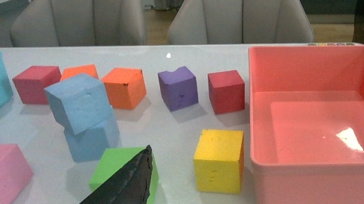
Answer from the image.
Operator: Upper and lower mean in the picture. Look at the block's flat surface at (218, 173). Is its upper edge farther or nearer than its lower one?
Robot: Nearer
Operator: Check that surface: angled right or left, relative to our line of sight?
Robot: Left
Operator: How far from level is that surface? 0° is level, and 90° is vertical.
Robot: 90°
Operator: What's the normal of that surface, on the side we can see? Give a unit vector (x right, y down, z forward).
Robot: x=-0.28, y=0.54, z=-0.79
